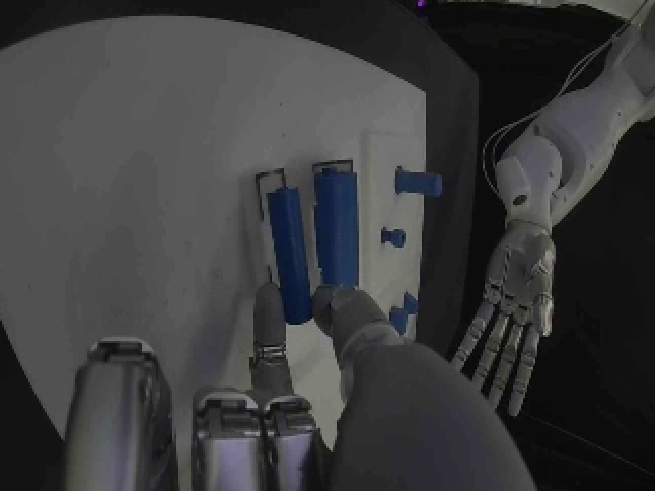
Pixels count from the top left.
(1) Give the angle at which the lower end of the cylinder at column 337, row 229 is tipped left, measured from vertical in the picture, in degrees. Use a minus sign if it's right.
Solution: -3
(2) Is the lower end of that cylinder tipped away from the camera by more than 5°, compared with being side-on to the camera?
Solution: yes
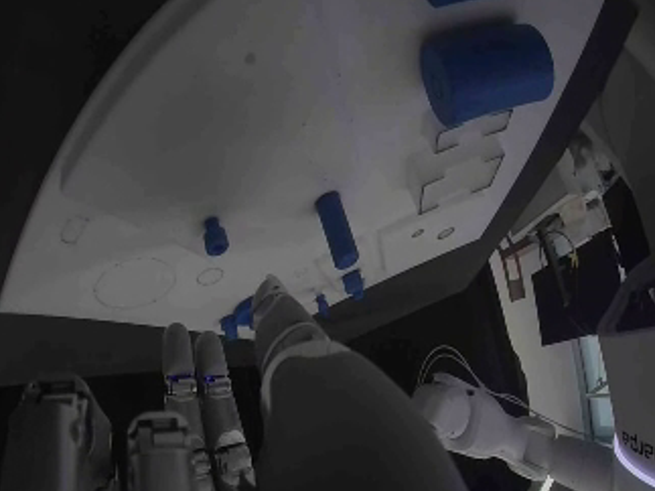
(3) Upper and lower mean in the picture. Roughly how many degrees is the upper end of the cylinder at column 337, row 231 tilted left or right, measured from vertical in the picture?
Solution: left by 18°
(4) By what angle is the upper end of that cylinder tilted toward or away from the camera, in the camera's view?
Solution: away from the camera by 23°
